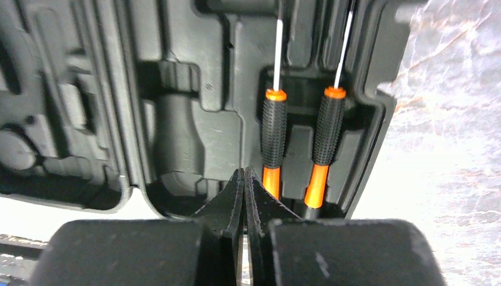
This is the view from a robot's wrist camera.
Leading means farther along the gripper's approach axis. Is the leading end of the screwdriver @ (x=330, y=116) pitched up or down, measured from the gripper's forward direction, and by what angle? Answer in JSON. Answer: {"direction": "up", "degrees": 65}
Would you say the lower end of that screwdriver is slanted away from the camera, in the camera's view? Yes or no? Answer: Yes
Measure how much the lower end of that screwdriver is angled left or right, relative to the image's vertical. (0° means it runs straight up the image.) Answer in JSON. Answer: {"direction": "left", "degrees": 11}
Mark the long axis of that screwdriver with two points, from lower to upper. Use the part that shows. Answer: (x=310, y=220) and (x=353, y=0)
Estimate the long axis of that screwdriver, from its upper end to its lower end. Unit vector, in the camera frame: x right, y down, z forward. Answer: [-0.05, 0.90, 0.43]
